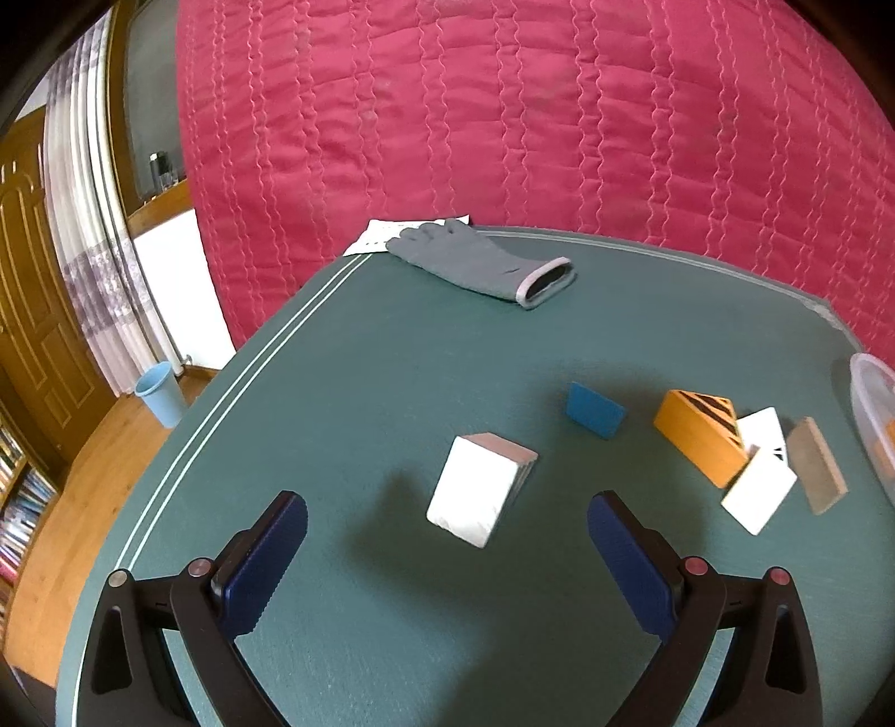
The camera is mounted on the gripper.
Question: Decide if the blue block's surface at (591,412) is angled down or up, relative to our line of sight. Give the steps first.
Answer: Normal (right, down, forward): (-0.69, 0.45, -0.57)
Result: down

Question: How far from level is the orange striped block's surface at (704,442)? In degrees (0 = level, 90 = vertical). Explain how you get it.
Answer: Normal (right, down, forward): (-0.86, 0.35, -0.38)
Up: (-0.07, -0.77, -0.64)
Result: 88°

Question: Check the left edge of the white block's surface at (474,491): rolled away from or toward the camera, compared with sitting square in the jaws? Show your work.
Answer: Normal (right, down, forward): (-0.40, -0.12, -0.91)
Line between the fingertips: (1.00, 0.01, 0.01)
Result: away

